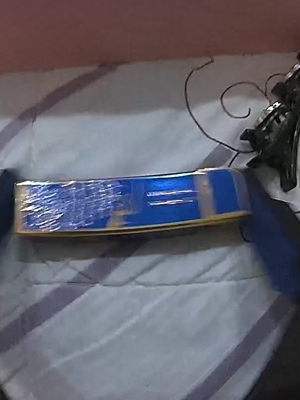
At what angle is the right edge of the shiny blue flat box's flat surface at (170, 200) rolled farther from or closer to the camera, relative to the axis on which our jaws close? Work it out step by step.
Normal (right, down, forward): [0.12, -0.30, -0.95]
Line between the fingertips: [1.00, -0.01, 0.10]
Result: 2 degrees farther
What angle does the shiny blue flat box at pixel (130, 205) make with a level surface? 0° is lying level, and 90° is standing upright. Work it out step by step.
Ends: right (247, 189); left (12, 209)
Axis, left to right (right, down, forward): [0.99, -0.09, 0.12]
Up: [0.06, -0.28, -0.96]
Result: 1 degree
